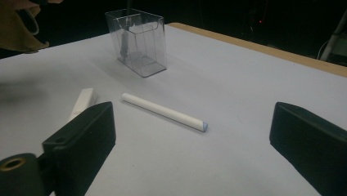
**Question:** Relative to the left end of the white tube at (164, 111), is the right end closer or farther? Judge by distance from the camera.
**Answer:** Closer

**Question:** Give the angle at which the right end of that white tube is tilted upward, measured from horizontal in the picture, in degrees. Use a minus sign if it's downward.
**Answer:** -20

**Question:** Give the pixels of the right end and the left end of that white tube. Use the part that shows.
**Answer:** (207, 127) and (121, 95)

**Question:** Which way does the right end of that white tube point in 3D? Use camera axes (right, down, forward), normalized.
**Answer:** x=0.86, y=0.28, z=-0.44

